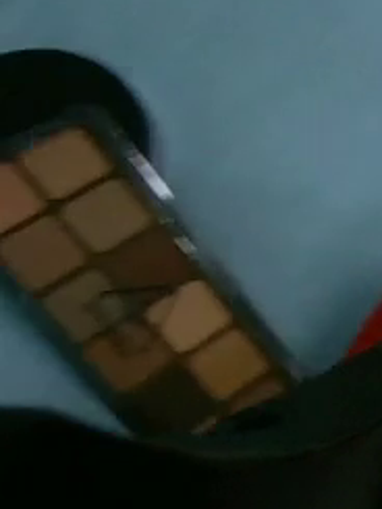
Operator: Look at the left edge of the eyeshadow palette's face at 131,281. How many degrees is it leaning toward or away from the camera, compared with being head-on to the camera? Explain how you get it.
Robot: Normal (right, down, forward): (-0.08, 0.04, -1.00)
Result: Away from the camera by 8°
